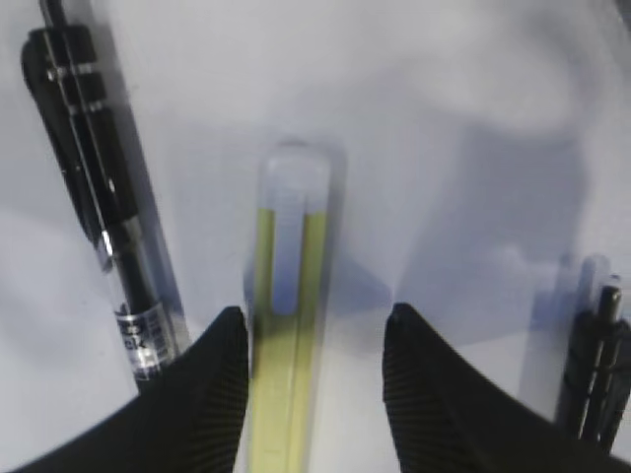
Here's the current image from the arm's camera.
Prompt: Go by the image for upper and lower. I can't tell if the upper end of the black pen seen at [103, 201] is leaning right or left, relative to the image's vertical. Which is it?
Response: Left.

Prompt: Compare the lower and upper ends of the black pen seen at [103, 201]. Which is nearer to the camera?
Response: Upper.

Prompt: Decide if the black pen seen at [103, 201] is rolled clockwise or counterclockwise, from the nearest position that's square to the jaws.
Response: Counterclockwise.

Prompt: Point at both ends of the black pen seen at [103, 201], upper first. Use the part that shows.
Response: [39, 0] and [159, 380]

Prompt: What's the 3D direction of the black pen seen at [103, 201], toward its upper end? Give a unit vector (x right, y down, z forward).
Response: x=-0.15, y=-0.92, z=-0.37

